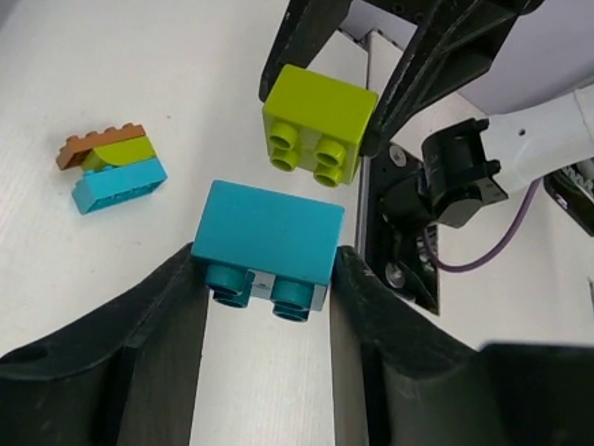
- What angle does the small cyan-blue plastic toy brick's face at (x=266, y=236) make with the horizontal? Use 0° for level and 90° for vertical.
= 41 deg
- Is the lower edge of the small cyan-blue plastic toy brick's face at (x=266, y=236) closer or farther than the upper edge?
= Closer
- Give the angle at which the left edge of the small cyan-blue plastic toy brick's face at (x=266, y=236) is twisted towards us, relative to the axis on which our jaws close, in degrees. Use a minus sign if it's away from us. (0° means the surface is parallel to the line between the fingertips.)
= -4
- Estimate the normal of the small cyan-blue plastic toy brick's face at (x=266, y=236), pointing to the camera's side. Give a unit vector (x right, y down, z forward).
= (-0.04, -0.28, -0.96)
